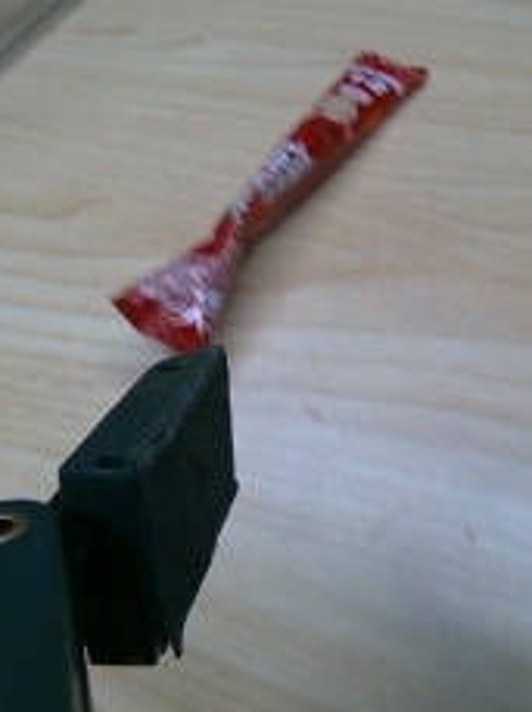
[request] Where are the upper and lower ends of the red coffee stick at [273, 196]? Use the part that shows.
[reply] [404, 47] and [149, 338]
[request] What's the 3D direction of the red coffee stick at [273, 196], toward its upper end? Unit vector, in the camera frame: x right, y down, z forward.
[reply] [0.49, -0.69, 0.53]
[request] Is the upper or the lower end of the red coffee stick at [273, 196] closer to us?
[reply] lower
